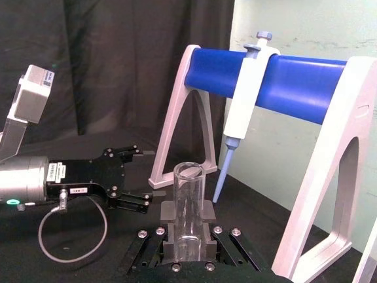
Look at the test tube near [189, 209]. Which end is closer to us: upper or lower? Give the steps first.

Ends: upper [188, 162]; lower [190, 261]
Axis, lower to upper (right, down, forward): [-0.02, -0.96, -0.27]
Result: upper

